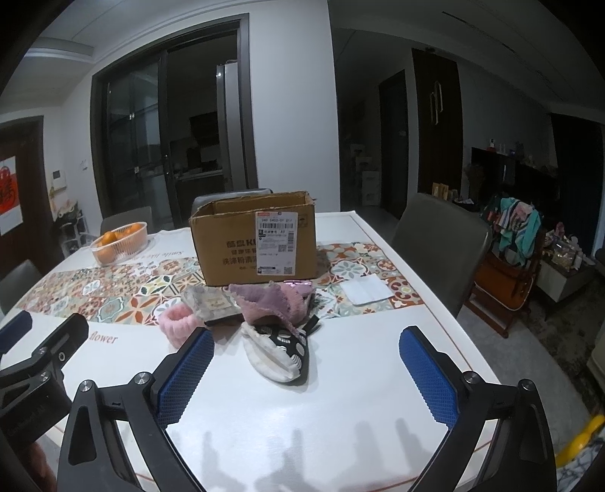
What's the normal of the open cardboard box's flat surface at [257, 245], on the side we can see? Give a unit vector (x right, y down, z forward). x=0.07, y=0.41, z=-0.91
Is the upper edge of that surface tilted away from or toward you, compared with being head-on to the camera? toward me
